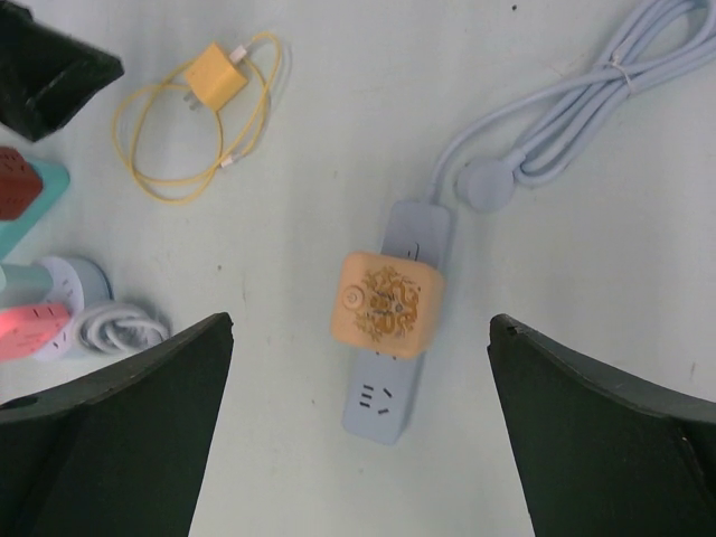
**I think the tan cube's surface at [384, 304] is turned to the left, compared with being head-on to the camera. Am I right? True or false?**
True

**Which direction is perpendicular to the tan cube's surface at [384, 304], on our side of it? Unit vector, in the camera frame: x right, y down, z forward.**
(-0.28, -0.08, -0.96)

